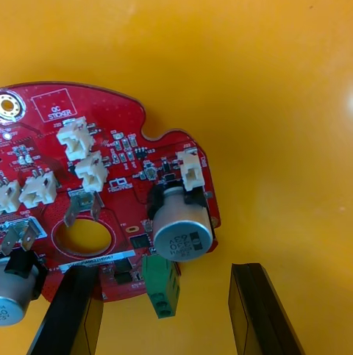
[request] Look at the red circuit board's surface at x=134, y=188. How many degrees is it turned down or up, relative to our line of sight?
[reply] 39° down.
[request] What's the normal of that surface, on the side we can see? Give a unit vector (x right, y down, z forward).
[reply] (0.08, 0.60, -0.79)
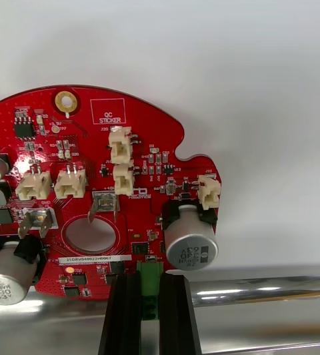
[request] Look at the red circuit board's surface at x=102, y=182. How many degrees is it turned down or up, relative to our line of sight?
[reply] 28° down.
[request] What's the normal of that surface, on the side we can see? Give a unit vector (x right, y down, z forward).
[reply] (0.11, 0.46, -0.88)
